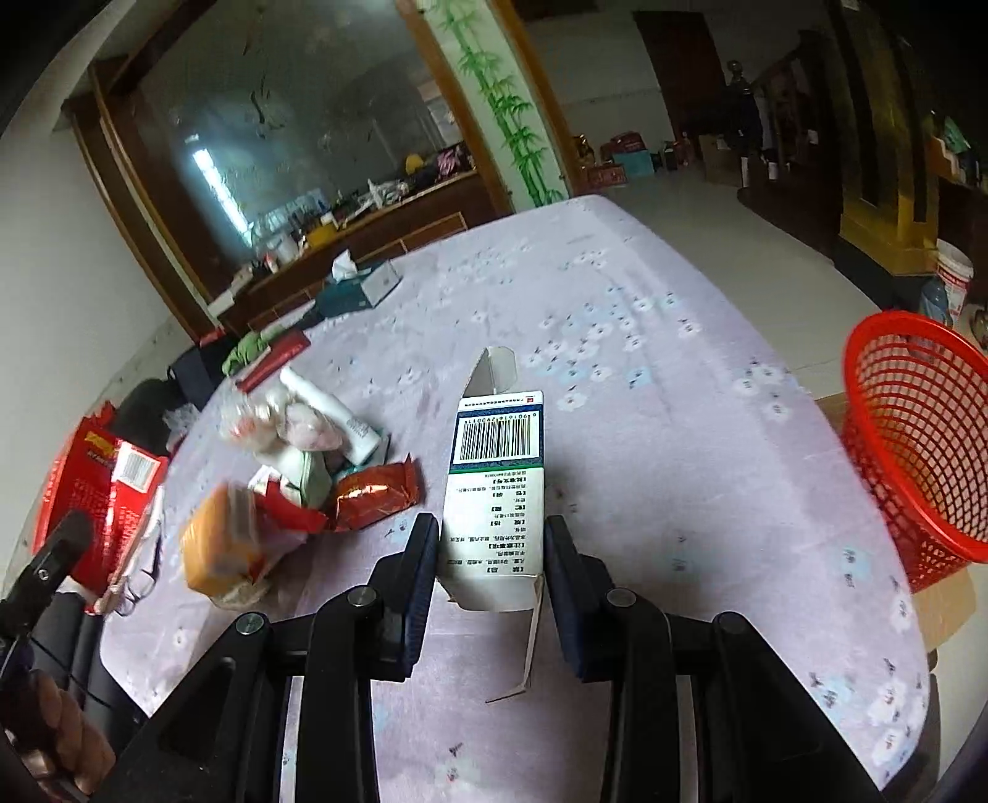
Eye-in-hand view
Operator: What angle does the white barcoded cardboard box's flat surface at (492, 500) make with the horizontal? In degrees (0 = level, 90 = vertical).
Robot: 9°
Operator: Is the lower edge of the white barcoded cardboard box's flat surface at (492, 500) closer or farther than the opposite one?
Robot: Closer
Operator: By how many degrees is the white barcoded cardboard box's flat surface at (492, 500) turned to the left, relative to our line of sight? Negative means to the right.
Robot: 17
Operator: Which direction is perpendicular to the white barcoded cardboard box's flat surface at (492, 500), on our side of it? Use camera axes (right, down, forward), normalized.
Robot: (-0.26, -0.65, -0.71)
